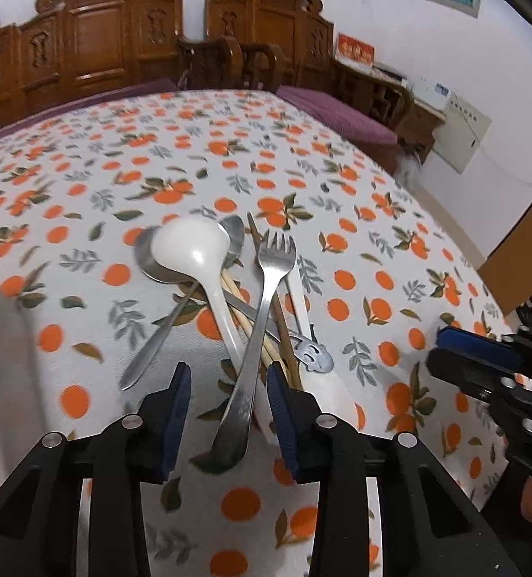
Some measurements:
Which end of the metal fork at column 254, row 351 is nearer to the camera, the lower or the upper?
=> The lower end
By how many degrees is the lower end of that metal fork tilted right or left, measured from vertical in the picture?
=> Left by 14°
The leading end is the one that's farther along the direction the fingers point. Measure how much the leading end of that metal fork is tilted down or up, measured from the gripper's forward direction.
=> Up by 50°
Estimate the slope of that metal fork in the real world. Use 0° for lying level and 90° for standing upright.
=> 8°
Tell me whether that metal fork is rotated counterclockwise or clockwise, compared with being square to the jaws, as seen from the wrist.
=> Clockwise
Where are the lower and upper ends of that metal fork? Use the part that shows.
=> column 223, row 466 and column 281, row 233
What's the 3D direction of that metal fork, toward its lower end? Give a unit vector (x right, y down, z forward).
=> x=-0.20, y=0.85, z=-0.48
